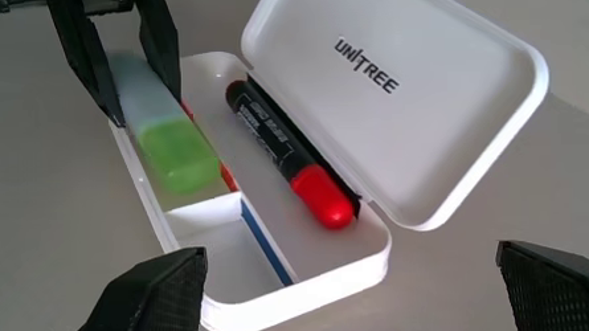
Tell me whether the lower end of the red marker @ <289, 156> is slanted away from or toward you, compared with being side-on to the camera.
toward

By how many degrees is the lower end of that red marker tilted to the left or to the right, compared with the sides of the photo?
right by 39°

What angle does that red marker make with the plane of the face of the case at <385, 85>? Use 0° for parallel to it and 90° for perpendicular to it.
1°

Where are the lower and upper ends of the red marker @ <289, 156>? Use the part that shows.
<346, 226> and <231, 83>

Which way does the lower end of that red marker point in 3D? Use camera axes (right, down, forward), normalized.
[0.47, 0.58, -0.67]

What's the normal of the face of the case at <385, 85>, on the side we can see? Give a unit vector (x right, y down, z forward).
[-0.71, -0.19, -0.67]

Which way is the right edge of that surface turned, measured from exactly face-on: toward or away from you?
toward

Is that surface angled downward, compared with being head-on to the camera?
no

